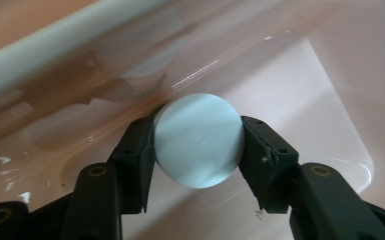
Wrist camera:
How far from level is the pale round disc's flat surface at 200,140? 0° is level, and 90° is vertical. 4 degrees
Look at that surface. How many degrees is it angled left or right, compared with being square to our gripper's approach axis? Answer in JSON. {"direction": "right", "degrees": 6}
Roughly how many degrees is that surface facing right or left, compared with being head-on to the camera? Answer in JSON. {"direction": "right", "degrees": 12}
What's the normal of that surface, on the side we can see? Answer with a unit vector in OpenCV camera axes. x=0.17, y=-0.03, z=-0.99
